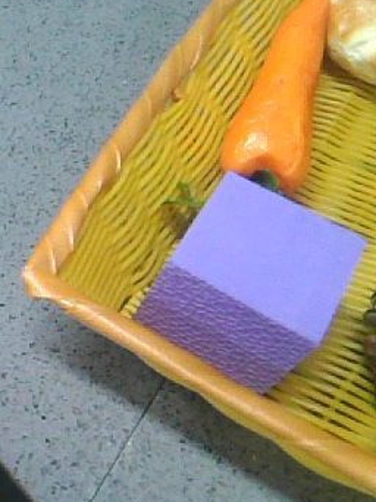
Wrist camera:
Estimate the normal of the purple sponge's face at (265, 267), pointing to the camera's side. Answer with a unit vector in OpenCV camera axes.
x=0.35, y=-0.54, z=-0.76
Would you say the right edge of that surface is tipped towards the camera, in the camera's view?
Nope
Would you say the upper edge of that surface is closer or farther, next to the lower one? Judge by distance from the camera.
Farther
